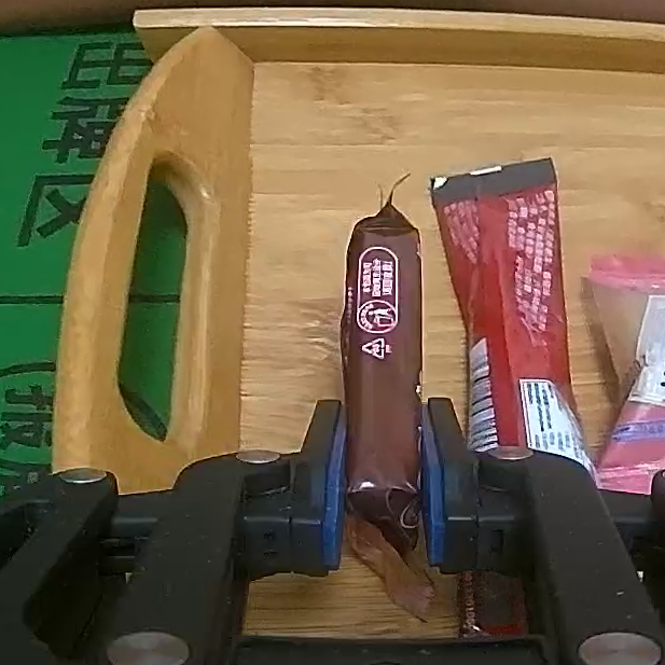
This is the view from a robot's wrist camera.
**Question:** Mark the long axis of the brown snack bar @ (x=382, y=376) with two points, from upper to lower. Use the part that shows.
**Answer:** (x=378, y=199) and (x=386, y=553)

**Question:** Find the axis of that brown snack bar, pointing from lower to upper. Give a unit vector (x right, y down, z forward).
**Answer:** x=0.02, y=-0.83, z=0.56

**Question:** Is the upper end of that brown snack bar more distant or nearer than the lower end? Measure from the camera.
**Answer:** More distant

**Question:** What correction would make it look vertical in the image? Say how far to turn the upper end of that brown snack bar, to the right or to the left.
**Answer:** Turn it to the right by 1°

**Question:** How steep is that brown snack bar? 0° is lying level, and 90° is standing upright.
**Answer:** 0°

